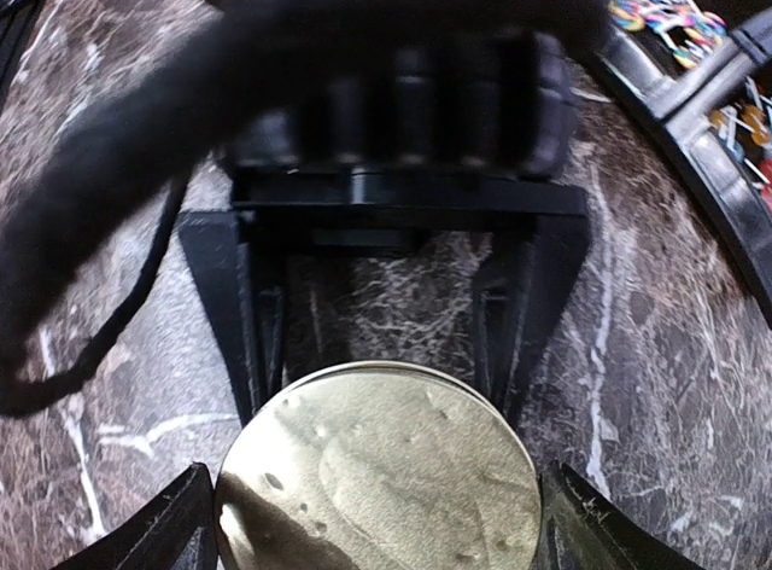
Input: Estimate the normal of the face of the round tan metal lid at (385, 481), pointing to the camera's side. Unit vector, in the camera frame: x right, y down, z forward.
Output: x=-0.01, y=-0.22, z=-0.97
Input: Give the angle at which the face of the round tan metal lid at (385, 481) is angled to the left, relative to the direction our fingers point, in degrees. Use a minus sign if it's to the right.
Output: 2
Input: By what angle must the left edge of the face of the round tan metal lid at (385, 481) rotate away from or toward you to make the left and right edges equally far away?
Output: Turn it toward me by 1 deg
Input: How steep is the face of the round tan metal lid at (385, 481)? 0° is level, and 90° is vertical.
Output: 3 deg
